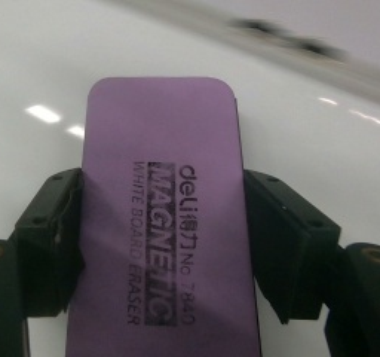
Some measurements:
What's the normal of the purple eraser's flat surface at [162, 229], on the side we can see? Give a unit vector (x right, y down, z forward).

[0.12, -0.30, -0.95]

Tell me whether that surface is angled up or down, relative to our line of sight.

up

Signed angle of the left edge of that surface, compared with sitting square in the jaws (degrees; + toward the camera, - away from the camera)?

-4

